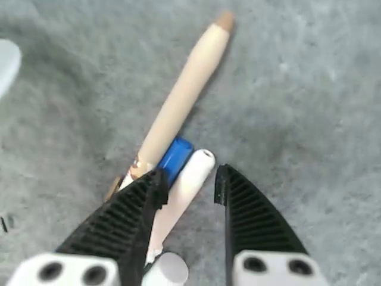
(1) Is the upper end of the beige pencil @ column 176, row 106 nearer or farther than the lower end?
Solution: Nearer
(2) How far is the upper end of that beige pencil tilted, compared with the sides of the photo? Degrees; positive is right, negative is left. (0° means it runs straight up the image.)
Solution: 30
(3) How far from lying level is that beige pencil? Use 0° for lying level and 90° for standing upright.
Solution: 1 degree
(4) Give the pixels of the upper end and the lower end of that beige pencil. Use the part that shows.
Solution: column 230, row 12 and column 126, row 193
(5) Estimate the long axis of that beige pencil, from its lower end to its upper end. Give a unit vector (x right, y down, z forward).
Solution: (0.50, -0.77, -0.41)
